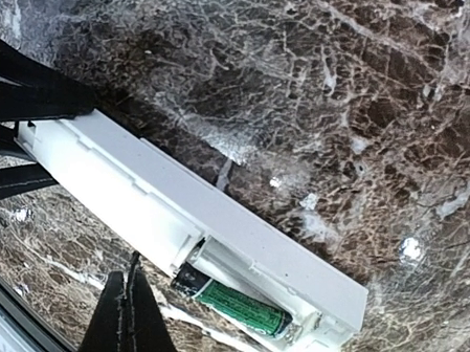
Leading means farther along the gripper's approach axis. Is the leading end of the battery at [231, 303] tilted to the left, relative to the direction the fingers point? Yes.
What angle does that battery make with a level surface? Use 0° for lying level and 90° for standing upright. 4°.
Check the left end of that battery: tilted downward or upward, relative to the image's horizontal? Up.
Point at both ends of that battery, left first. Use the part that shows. [176, 274] and [287, 329]
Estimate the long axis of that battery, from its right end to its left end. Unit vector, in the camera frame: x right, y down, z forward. [-0.91, -0.40, 0.13]
